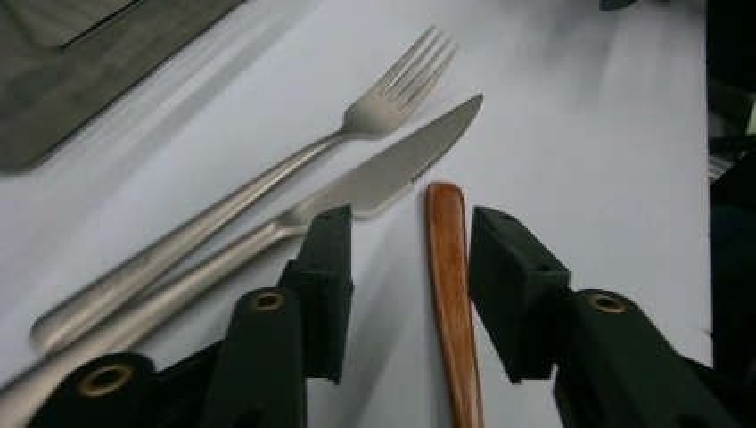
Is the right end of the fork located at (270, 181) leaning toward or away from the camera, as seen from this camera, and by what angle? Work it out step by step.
Ends: right (460, 51); left (35, 342)
Axis, left to right (right, down, forward): [0.68, -0.58, 0.44]
Result: Away by 24°.
